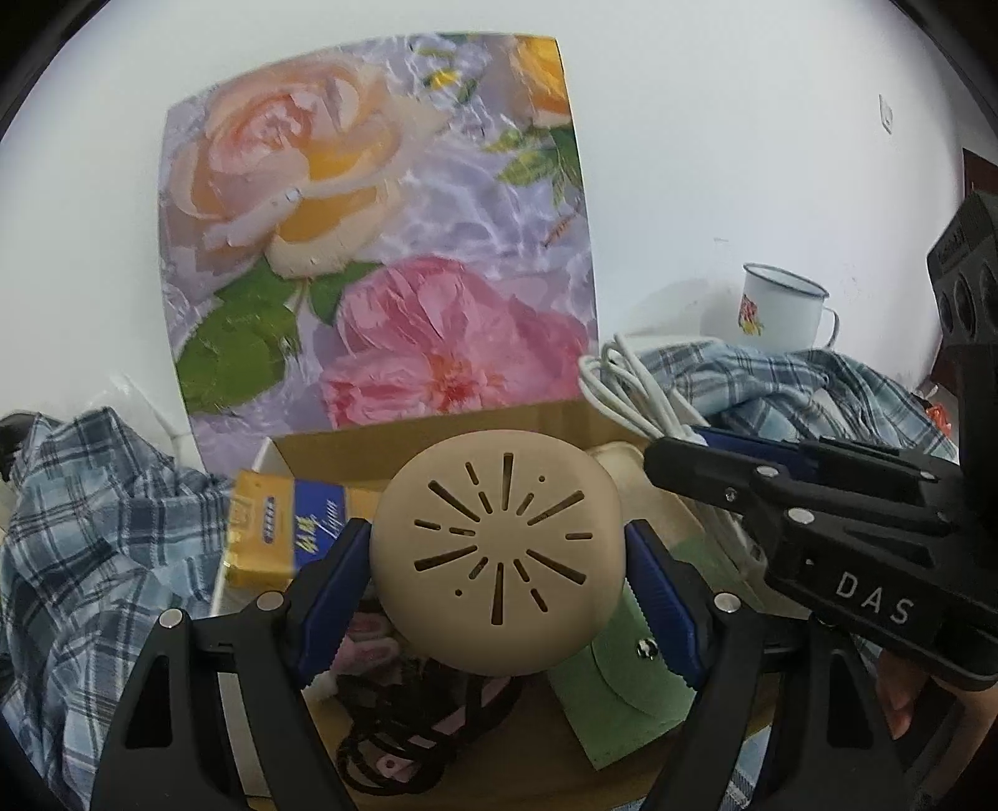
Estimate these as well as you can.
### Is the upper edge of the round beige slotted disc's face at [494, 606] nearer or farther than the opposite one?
farther

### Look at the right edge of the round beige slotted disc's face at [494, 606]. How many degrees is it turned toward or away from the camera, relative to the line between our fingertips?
1 deg away

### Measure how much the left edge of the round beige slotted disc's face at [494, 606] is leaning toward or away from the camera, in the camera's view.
1 deg toward

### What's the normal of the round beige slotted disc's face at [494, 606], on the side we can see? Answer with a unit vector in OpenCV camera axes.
[0.03, -0.65, -0.76]

